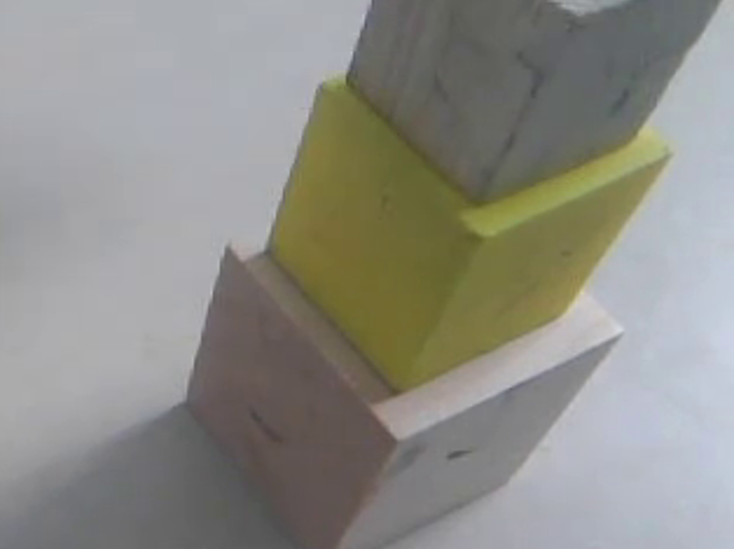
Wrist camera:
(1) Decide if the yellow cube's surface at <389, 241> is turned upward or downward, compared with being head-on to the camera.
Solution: down
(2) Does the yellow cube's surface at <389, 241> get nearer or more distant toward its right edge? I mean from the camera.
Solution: nearer
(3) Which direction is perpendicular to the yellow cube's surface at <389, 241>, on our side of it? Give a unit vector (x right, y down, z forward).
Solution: (-0.73, 0.32, -0.61)
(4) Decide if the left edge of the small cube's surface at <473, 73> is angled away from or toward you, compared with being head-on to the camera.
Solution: away
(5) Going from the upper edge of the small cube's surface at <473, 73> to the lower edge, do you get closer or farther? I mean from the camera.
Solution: farther
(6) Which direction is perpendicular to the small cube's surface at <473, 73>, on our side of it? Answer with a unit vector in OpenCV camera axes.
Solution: (-0.71, 0.33, -0.61)
